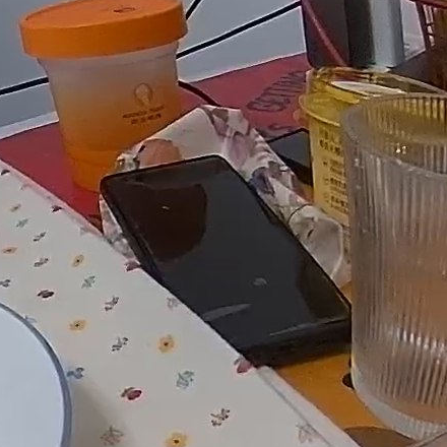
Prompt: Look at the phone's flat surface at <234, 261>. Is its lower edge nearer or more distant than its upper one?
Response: nearer

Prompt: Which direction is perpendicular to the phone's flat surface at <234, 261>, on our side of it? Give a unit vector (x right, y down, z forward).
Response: (0.00, -0.88, -0.47)

